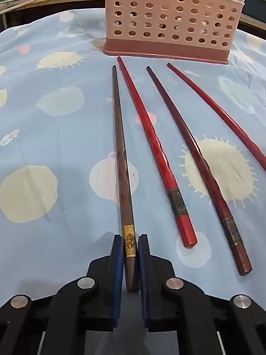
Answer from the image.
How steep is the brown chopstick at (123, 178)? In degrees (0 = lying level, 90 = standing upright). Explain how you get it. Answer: Ends: lower (134, 292); upper (113, 65)
Axis, upper to lower (right, down, forward): (0.10, 0.82, -0.57)
Up: (0.07, -0.56, -0.83)
Result: 1°
